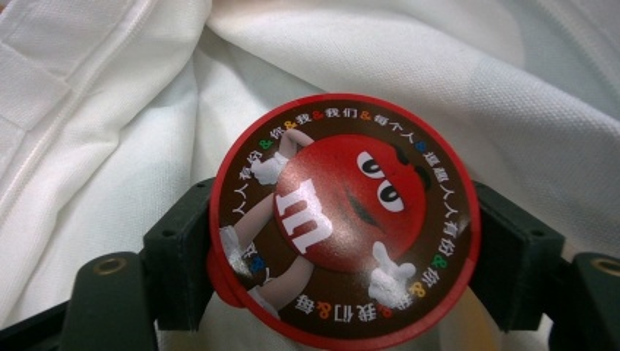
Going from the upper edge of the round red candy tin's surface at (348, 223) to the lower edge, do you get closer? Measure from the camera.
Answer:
yes
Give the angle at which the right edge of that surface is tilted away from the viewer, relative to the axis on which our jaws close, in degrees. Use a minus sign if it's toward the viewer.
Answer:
-1
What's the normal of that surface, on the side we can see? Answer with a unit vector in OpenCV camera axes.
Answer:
x=-0.01, y=-0.37, z=-0.93
